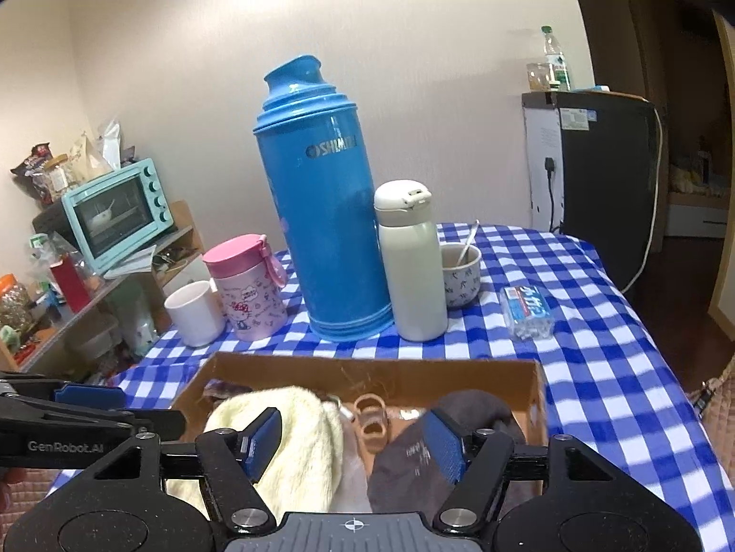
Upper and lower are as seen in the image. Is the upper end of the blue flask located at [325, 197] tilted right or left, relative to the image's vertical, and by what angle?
Left by 11 deg
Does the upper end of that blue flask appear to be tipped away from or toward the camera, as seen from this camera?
Toward
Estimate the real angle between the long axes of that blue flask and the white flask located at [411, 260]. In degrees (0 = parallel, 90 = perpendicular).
4 deg
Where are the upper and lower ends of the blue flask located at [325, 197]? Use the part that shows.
[297, 56] and [353, 340]
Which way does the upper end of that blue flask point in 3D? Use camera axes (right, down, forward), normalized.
(-0.15, -0.91, -0.38)
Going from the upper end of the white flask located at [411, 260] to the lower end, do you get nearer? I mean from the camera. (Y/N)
N
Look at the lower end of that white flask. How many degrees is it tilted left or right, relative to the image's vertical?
Right by 10 deg
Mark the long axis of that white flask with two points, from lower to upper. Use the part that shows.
[424, 341] and [396, 180]
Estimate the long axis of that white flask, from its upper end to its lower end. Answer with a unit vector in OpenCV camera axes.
(0.21, 0.88, 0.42)
